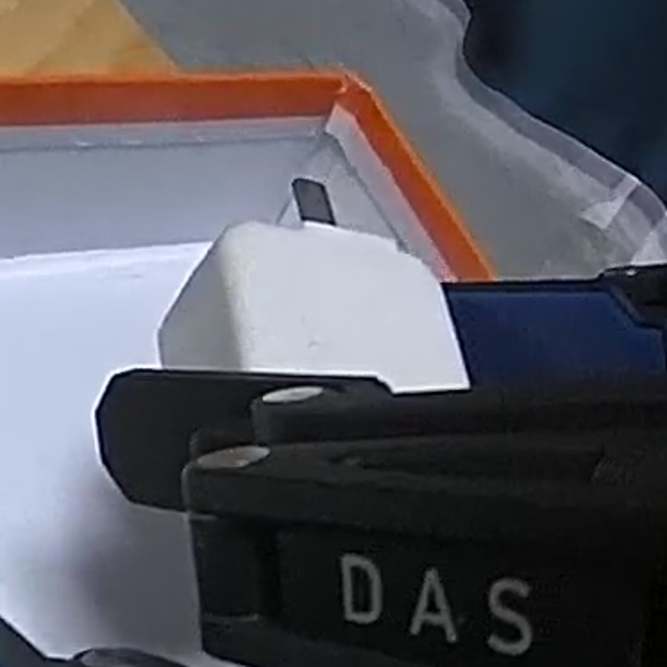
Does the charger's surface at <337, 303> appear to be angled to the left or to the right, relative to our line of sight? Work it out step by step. Normal (right, down, forward): (0.42, -0.62, -0.66)
Result: to the right
